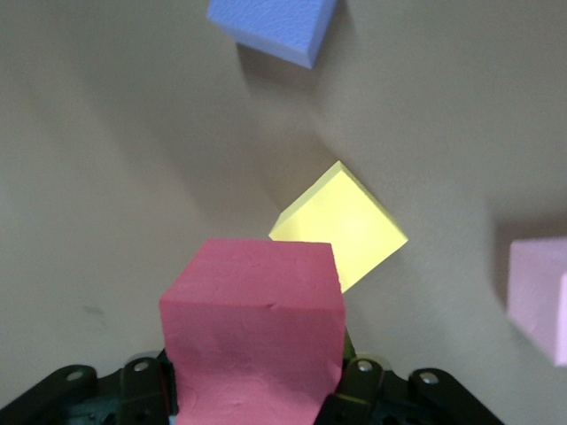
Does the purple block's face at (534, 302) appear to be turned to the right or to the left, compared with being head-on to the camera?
Left.
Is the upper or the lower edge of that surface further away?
Lower.
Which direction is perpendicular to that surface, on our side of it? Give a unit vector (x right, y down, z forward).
[-0.99, 0.08, 0.14]
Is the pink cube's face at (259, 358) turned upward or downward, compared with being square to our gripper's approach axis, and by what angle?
10 deg down.
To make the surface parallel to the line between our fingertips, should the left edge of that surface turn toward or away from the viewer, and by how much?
Turn it 5 deg toward the viewer.
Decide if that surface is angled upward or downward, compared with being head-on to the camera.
Down.
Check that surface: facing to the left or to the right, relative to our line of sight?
Left.
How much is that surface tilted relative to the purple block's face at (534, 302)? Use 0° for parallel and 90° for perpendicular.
89 deg.
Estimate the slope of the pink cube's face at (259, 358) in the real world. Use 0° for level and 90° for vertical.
2 deg.
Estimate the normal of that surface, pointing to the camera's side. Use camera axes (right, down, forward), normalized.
[-0.10, 0.25, -0.96]
